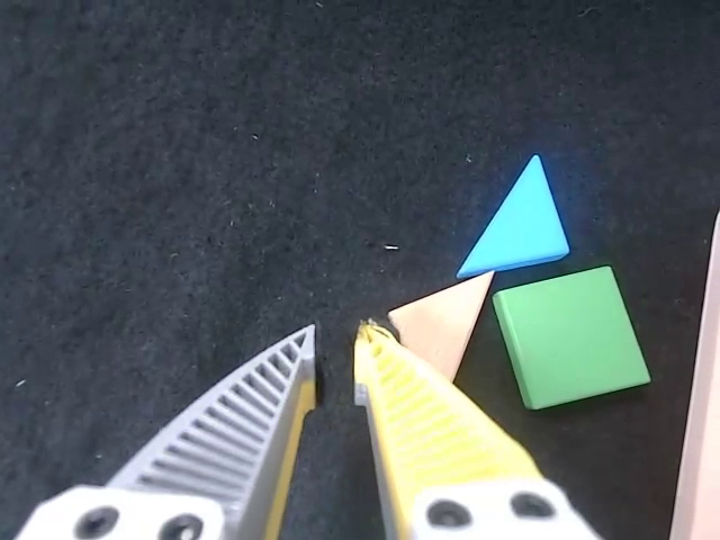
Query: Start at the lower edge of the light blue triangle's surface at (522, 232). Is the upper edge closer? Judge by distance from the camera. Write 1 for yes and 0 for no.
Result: 0
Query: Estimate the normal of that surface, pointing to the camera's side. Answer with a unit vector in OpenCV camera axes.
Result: [-0.05, -0.23, -0.97]
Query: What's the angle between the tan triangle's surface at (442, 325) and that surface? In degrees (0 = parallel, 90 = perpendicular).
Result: 1 deg.
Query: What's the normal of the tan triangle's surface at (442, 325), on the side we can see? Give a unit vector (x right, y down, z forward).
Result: [-0.07, -0.22, -0.97]
